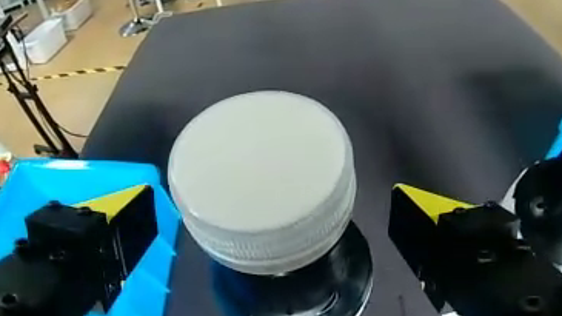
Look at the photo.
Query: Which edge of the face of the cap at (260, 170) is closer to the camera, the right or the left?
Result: the right edge
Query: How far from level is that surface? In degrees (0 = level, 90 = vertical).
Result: 10°
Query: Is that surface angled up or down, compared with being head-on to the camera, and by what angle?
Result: up by 27°
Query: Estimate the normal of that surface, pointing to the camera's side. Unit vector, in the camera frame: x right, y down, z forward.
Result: (-0.10, -0.48, -0.87)
